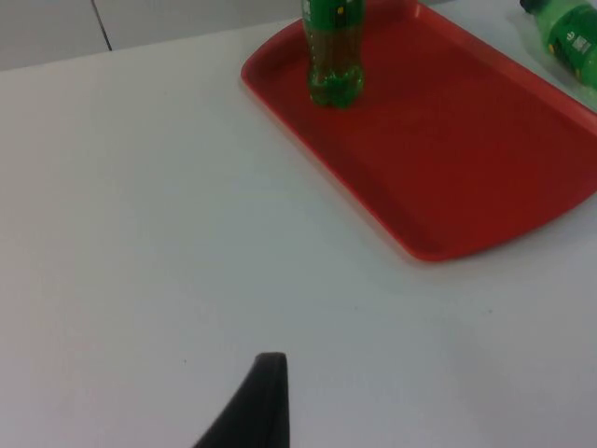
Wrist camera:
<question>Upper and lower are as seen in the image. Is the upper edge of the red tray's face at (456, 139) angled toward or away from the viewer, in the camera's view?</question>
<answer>Away.</answer>
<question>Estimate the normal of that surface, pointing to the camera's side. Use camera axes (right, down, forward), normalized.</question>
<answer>x=-0.06, y=-0.64, z=-0.76</answer>
